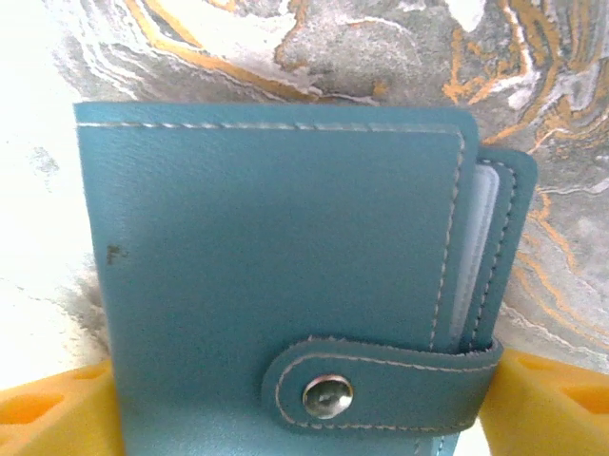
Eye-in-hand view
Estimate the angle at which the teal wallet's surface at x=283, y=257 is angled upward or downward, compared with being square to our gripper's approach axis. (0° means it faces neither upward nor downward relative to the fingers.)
upward by 6°
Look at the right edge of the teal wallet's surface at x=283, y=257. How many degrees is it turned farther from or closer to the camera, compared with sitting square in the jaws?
farther from the camera by 5°
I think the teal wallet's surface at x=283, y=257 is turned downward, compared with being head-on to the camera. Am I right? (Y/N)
Y
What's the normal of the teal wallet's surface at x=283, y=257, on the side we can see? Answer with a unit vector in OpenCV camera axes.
(0.08, 0.32, -0.95)
